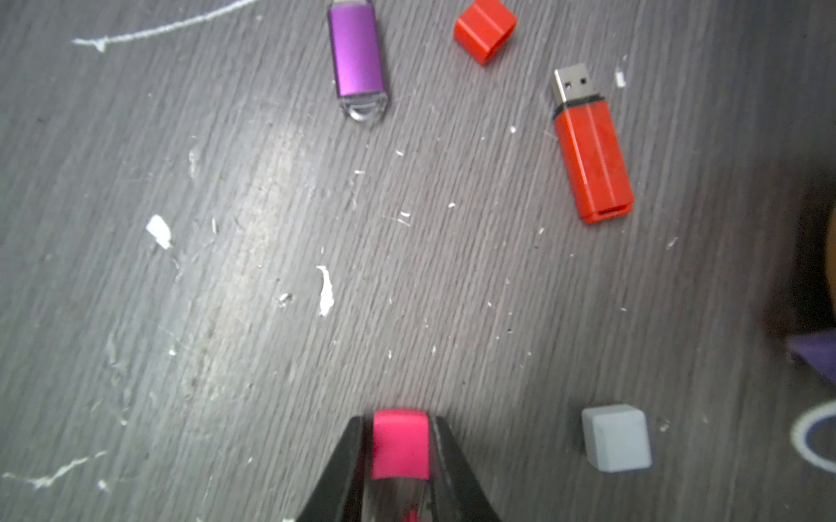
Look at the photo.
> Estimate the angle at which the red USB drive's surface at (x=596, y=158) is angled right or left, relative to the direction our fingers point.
3° right.
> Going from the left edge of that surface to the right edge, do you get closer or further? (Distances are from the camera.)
Further.
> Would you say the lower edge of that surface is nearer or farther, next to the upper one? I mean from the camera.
Nearer.
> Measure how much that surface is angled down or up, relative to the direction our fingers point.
31° up.
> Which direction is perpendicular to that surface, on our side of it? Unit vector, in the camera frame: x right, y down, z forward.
(0.09, -0.08, -0.99)
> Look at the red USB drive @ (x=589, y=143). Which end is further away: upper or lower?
Upper.
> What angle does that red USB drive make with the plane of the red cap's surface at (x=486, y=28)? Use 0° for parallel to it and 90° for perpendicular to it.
2°.
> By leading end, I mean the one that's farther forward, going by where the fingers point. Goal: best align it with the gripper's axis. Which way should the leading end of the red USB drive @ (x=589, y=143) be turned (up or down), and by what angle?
Turn it 58° down.
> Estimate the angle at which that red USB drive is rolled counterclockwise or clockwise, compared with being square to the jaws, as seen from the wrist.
16° counterclockwise.
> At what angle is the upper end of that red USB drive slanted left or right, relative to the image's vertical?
16° left.
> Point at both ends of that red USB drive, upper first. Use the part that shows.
(x=566, y=63) and (x=610, y=219)
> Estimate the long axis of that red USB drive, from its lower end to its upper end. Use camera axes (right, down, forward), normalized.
(-0.23, -0.97, 0.09)
